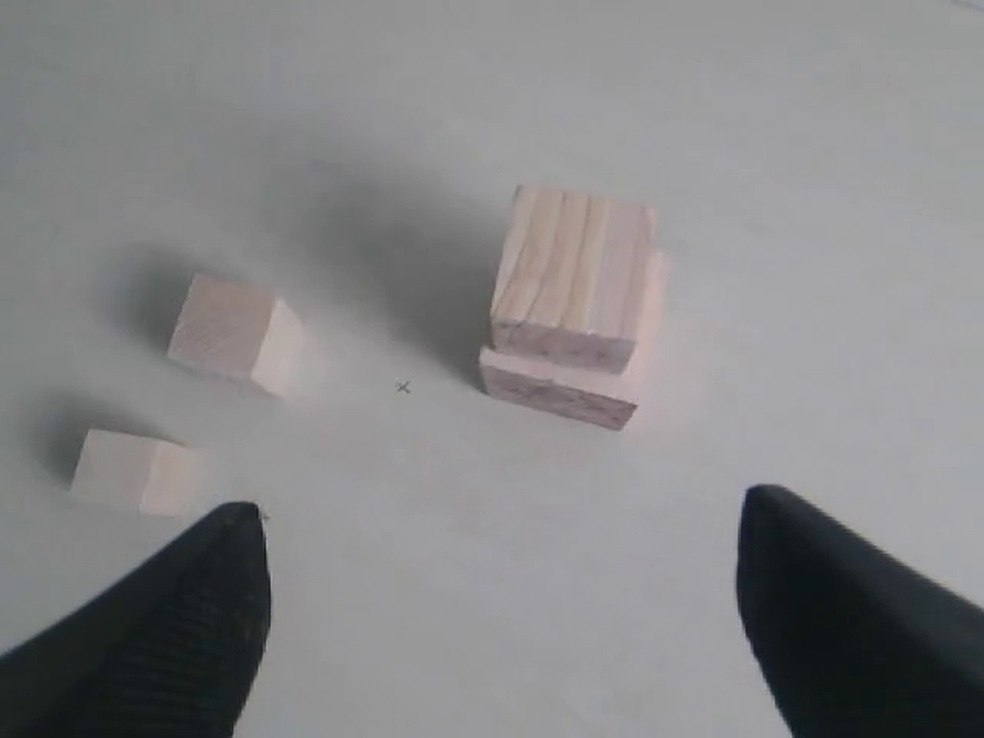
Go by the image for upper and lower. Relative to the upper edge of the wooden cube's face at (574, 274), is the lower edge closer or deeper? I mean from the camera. Closer.
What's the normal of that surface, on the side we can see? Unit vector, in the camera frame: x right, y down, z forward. (-0.08, -0.29, -0.95)
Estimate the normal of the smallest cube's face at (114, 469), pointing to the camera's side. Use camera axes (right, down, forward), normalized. (-0.07, -0.22, -0.97)
